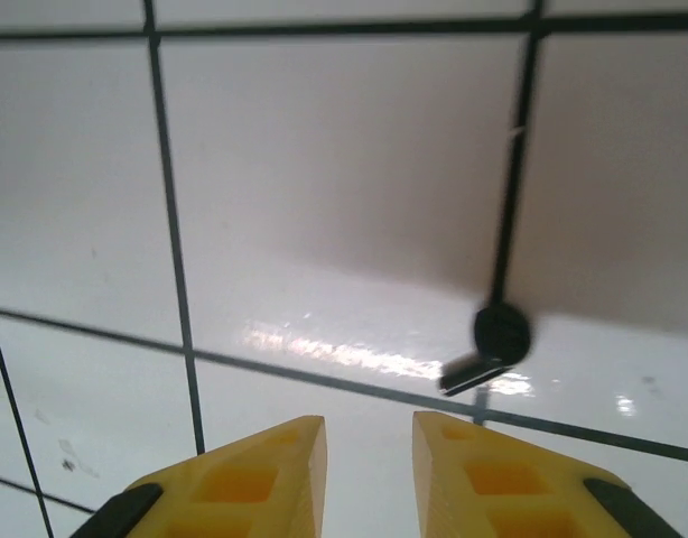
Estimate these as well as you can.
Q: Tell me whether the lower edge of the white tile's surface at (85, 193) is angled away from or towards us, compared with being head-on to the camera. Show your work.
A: Normal (right, down, forward): [-0.33, 0.31, -0.89]
Result: away from us
